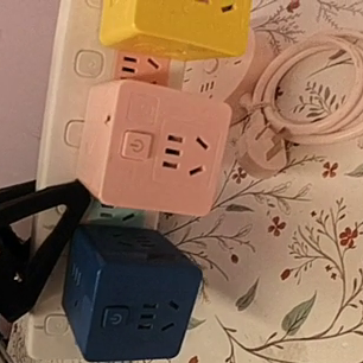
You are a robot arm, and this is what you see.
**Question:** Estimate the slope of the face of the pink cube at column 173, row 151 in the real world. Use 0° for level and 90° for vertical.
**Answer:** 81°

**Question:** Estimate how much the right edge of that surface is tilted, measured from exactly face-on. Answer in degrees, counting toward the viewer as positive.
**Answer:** -22

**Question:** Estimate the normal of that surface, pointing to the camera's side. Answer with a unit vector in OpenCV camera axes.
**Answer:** x=0.39, y=0.18, z=-0.90

